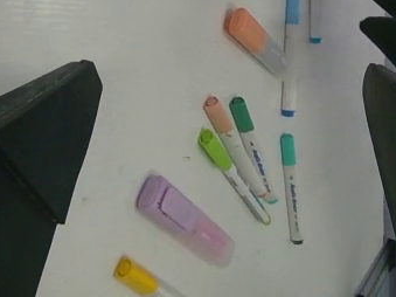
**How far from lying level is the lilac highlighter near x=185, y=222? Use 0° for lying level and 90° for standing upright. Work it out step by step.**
Ends: right x=231, y=259; left x=141, y=186
Axis, left to right (right, down, forward): (0.43, 0.46, 0.78)
Up: (0.81, 0.15, -0.57)
Result: 1°.

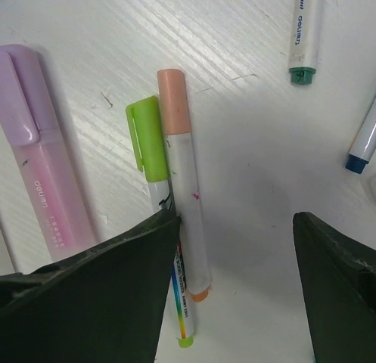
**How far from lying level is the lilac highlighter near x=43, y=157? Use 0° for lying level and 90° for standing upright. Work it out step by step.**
Ends: lower x=74, y=254; upper x=8, y=44
Axis, upper to lower (right, down, forward): (0.17, 0.95, 0.25)
Up: (-0.15, 0.23, -0.96)
Result: 3°.

